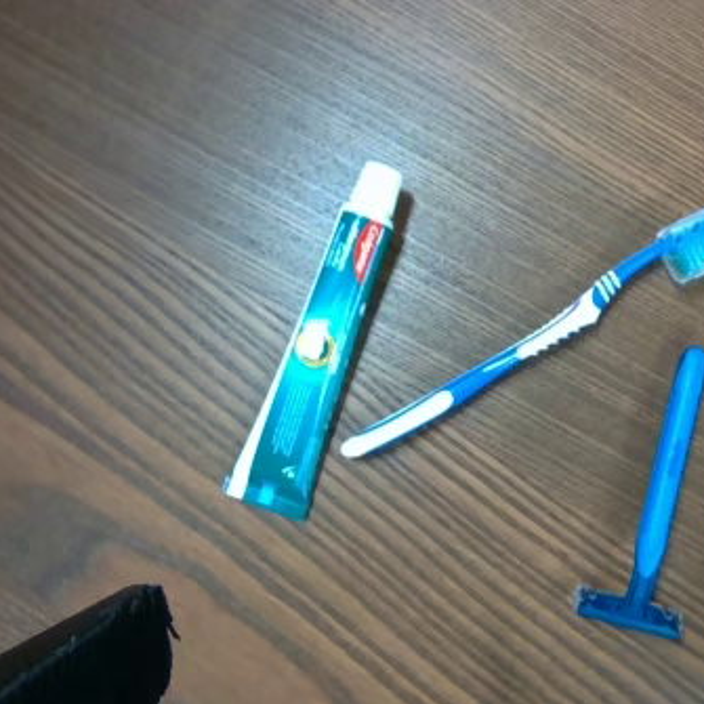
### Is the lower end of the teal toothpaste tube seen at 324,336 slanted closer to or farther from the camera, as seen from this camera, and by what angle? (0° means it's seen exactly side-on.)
Farther by 5 degrees

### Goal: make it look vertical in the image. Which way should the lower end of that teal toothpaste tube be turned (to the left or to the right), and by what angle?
Turn it right by 19 degrees

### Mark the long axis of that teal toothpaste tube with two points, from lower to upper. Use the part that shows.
265,509 and 384,165

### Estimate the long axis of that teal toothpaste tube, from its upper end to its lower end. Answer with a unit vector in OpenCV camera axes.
[-0.32, 0.94, 0.09]

